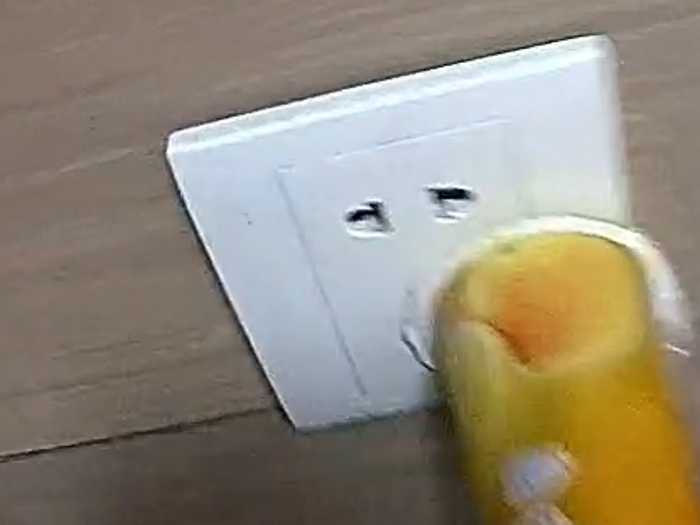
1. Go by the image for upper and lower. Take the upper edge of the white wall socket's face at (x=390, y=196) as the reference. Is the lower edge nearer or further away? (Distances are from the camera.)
Further away
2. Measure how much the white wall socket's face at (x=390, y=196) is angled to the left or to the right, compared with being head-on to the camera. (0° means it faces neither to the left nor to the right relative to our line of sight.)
To the right by 2 degrees
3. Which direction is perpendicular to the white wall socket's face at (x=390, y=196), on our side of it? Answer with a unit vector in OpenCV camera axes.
[0.00, 0.61, -0.79]
